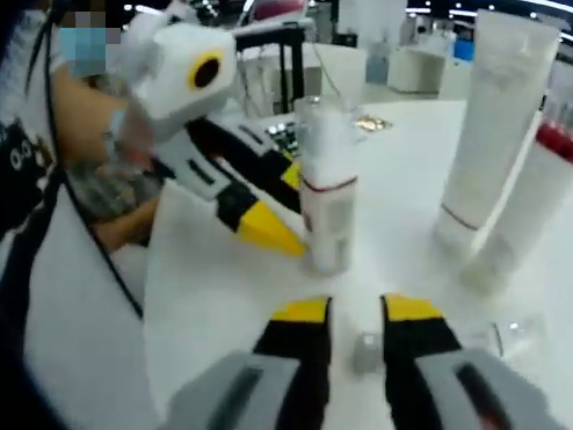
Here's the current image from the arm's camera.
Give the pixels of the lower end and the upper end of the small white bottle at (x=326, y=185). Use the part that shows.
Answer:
(x=333, y=274) and (x=323, y=97)
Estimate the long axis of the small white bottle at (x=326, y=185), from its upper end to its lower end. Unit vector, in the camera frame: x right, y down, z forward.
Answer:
(0.15, 0.74, 0.65)
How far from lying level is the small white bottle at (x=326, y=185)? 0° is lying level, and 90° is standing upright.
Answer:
88 deg
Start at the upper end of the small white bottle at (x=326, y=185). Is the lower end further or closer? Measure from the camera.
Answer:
Further
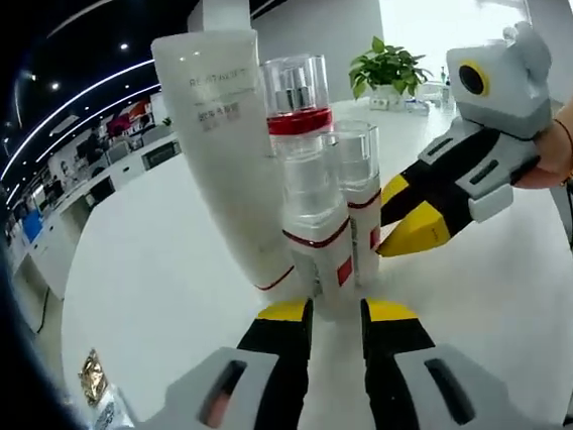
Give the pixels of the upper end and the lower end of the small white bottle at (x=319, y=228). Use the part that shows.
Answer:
(x=300, y=141) and (x=339, y=315)
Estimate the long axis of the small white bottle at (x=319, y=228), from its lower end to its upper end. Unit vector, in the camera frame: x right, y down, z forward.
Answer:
(-0.24, -0.88, -0.40)
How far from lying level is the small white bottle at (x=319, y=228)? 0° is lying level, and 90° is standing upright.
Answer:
80 deg
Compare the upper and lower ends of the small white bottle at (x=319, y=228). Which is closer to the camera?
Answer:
Upper
